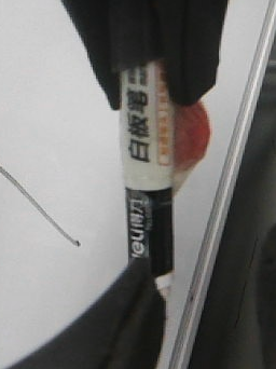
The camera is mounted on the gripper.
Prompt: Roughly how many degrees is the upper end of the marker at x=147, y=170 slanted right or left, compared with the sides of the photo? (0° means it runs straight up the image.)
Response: 2 degrees left.

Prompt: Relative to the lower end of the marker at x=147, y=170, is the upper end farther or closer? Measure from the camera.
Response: Closer.

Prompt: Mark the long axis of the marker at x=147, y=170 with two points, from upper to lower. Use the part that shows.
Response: x=142, y=62 and x=151, y=277

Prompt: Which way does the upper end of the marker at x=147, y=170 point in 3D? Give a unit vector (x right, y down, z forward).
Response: (-0.04, -0.95, -0.30)

